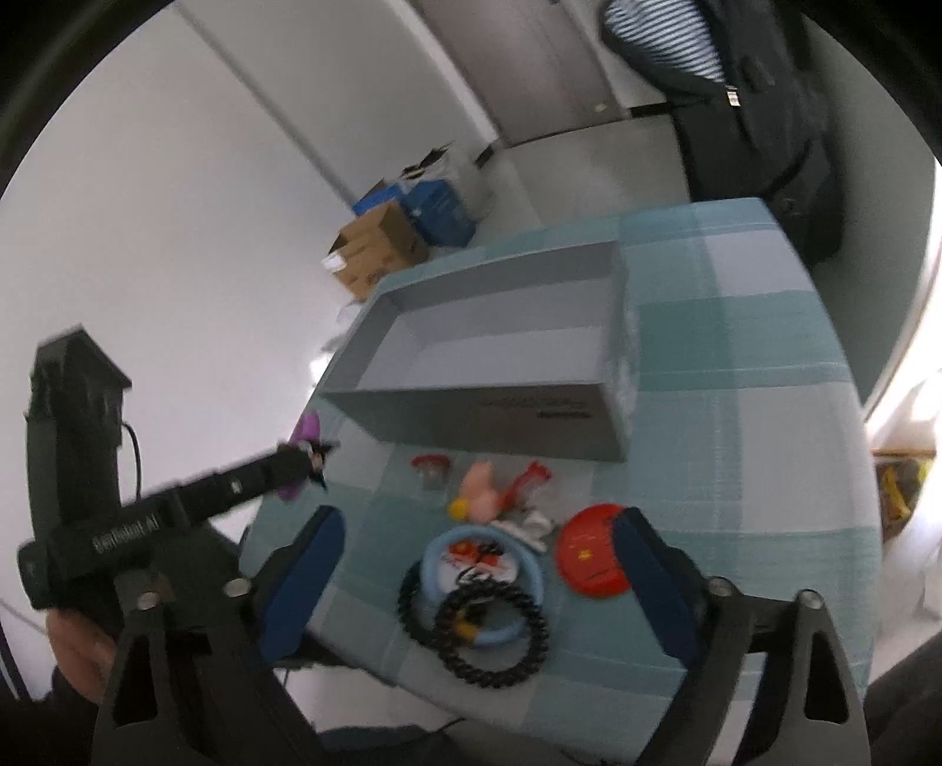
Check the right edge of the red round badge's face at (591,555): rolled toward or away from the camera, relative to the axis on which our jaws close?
toward
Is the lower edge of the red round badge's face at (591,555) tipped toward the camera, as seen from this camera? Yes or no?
yes
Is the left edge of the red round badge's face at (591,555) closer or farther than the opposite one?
farther
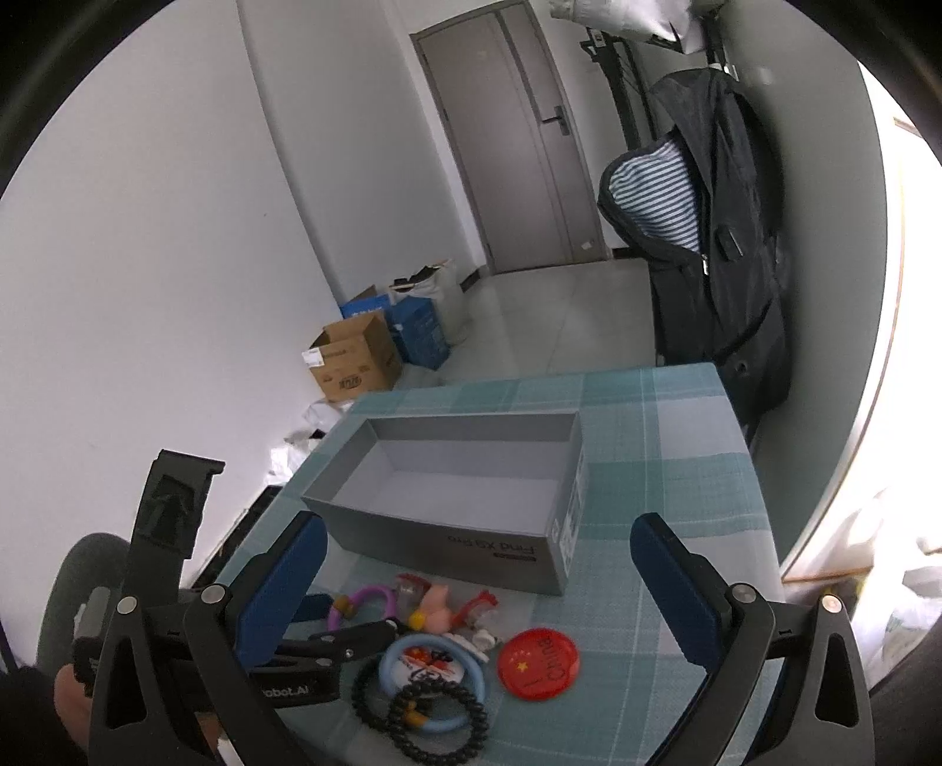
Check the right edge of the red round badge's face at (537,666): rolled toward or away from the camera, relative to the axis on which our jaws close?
toward
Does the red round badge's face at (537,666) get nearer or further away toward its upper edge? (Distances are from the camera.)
further away
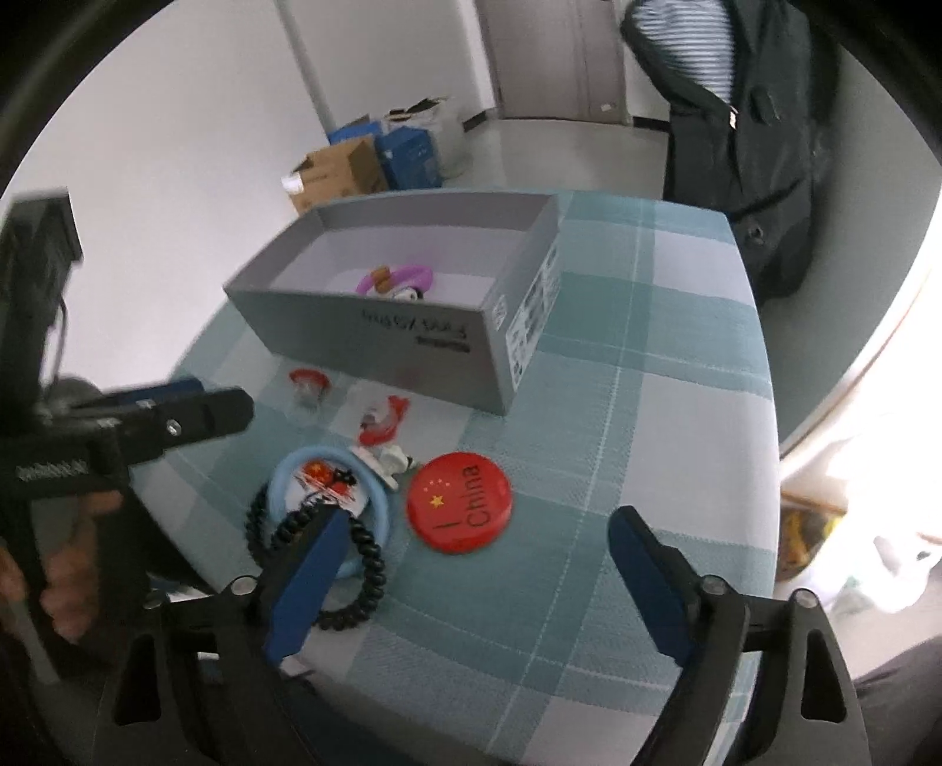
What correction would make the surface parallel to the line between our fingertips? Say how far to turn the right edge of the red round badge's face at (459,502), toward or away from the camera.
turn it away from the camera by 6°
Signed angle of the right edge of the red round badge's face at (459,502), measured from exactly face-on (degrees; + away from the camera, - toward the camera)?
-9
